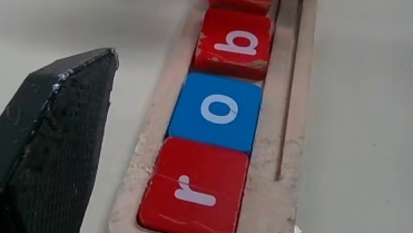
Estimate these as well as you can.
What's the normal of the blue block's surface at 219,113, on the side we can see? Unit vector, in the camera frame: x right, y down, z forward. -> (-0.01, -0.57, -0.82)
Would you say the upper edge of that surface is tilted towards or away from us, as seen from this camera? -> away
